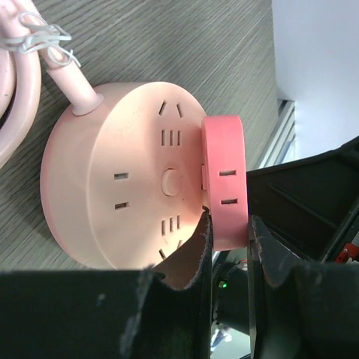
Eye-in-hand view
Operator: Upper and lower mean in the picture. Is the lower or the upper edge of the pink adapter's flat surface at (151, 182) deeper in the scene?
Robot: lower
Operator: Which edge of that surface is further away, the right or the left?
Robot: right
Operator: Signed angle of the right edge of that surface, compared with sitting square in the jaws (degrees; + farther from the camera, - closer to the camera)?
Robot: 60
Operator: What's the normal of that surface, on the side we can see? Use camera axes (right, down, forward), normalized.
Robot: x=0.75, y=0.15, z=-0.64
